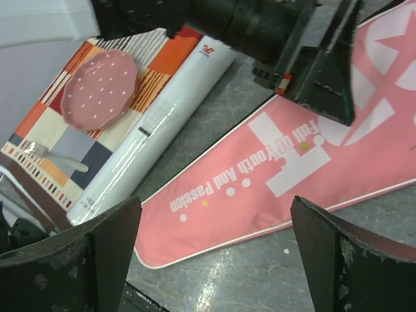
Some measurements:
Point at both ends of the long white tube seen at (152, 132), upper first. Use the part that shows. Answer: (223, 41) and (79, 228)
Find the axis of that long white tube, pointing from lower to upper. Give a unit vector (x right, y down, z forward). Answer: [0.59, -0.80, 0.09]
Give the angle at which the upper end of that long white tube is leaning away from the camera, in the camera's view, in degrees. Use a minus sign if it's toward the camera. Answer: 2
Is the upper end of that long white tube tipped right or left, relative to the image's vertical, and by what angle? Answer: 38° right
